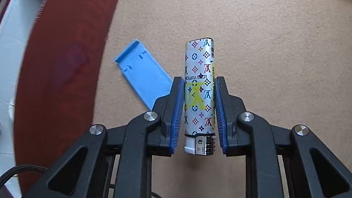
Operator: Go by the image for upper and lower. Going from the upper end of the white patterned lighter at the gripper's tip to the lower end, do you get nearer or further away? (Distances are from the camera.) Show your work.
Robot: Ends: lower (199, 155); upper (199, 37)
Axis, upper to lower (right, down, forward): x=-0.04, y=0.99, z=-0.13
Result: nearer
